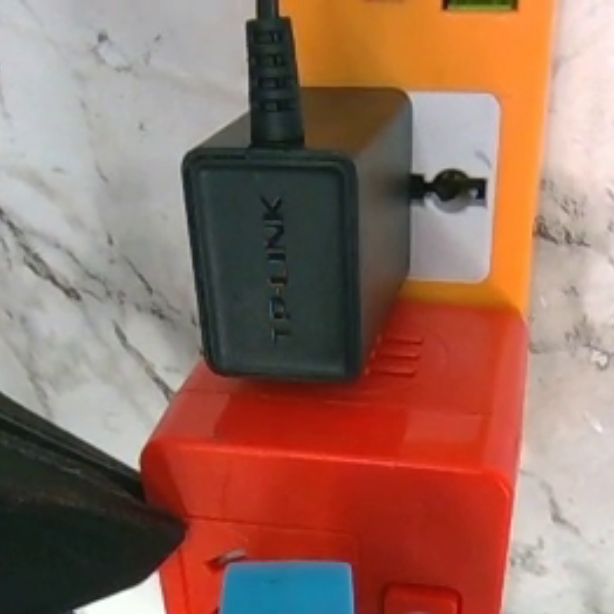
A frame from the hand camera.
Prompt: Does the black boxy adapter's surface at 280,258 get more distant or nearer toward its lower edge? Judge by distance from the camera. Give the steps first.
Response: Normal (right, down, forward): (-0.23, 0.36, -0.91)
Result: more distant

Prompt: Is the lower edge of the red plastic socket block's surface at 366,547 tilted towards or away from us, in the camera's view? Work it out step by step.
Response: Normal (right, down, forward): (-0.23, 0.39, -0.89)
Result: away

